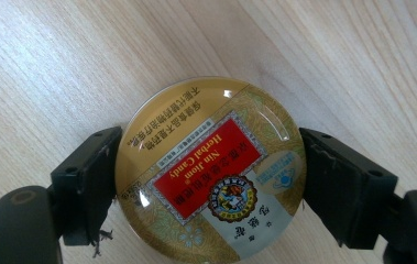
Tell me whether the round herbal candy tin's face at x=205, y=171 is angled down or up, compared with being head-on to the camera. down
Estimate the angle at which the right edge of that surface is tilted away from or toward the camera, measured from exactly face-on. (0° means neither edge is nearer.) away by 8 degrees
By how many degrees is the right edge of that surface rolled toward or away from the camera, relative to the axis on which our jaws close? away by 2 degrees
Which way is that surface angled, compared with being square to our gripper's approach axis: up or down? up
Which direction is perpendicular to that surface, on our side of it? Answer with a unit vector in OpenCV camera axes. (0.14, 0.11, -0.98)
